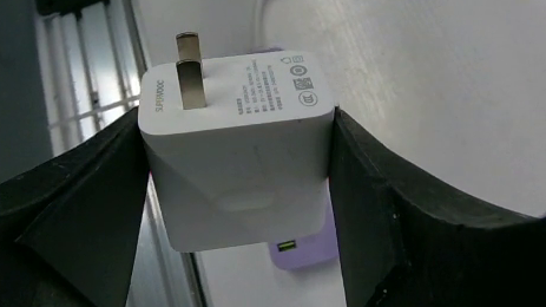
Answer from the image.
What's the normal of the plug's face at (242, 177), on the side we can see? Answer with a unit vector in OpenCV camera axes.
(0.14, 0.73, -0.67)
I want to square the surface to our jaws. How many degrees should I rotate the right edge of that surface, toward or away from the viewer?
Turn it toward the viewer by 7 degrees.
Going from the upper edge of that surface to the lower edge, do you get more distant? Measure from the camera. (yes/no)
Yes.
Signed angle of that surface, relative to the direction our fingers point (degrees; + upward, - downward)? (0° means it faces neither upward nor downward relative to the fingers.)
14
